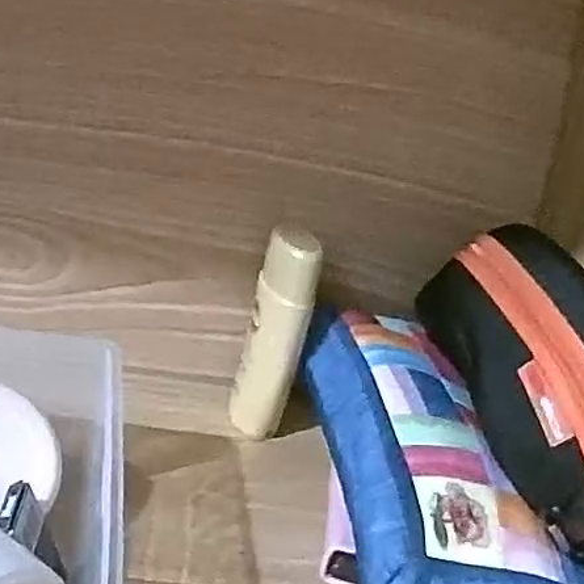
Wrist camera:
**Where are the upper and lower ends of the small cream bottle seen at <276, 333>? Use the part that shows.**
<301, 229> and <246, 437>

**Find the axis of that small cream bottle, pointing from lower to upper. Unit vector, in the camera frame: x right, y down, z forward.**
[0.24, -0.89, -0.39]

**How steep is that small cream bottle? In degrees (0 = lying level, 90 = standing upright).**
89 degrees.

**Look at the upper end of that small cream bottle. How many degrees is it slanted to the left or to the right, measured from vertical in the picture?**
15 degrees right.

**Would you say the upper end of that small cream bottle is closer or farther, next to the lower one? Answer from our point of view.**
Closer.

